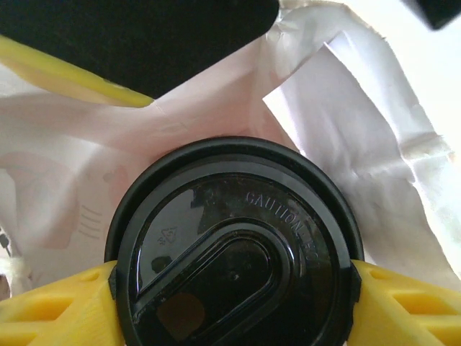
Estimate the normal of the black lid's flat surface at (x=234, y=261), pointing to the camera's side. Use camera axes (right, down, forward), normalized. [-0.01, -0.10, -1.00]
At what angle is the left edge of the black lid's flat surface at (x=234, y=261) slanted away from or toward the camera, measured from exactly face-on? 0 deg
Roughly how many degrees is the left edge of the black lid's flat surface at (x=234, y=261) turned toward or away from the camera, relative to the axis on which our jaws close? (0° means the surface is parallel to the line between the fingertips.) 1 deg toward the camera
